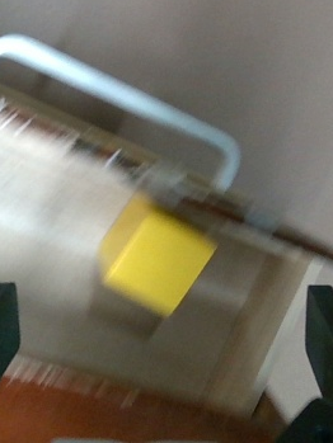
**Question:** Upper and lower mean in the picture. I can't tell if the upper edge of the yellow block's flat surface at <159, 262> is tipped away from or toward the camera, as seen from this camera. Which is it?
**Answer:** Toward.

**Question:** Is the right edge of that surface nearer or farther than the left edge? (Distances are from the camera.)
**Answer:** Farther.

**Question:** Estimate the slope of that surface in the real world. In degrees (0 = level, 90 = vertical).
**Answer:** 4°.

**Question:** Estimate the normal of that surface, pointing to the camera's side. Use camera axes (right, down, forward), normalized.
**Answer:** (0.18, 0.35, -0.92)

